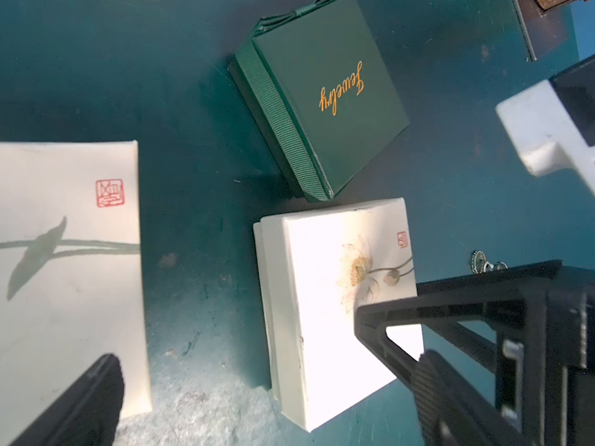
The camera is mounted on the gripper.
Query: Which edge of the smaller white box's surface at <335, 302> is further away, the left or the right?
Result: Right
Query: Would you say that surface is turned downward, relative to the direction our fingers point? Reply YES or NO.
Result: NO
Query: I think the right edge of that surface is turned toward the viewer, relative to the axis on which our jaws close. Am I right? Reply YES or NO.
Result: NO
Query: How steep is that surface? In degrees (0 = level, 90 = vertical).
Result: 3 degrees
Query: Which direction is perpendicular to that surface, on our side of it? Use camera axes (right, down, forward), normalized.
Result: x=0.58, y=0.06, z=-0.81
